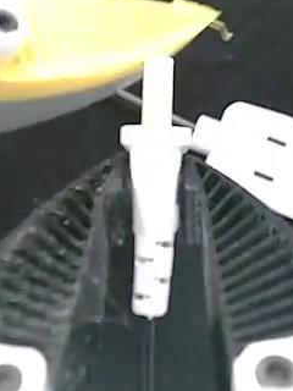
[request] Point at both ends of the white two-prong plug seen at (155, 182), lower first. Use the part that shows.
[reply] (153, 318) and (157, 56)
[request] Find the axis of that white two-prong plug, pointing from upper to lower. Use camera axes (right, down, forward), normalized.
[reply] [-0.01, 1.00, 0.09]
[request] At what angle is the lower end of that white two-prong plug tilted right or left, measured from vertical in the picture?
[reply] Left by 1 deg.
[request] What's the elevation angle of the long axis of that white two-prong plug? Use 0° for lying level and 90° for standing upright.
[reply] 1 deg.
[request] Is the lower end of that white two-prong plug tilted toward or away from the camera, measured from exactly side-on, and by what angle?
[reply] Away from the camera by 4 deg.
